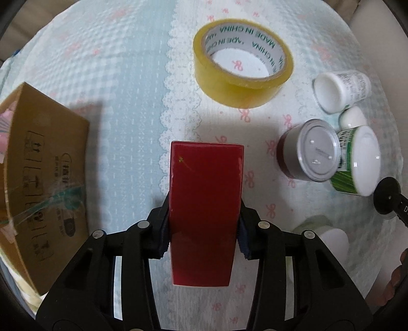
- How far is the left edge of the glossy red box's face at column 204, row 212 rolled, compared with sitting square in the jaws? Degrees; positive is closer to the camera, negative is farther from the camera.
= 0
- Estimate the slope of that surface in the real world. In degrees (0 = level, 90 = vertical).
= 7°.
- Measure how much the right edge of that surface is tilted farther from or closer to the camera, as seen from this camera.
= 1° farther from the camera.
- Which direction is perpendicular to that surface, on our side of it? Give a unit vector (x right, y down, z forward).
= x=0.02, y=0.05, z=-1.00
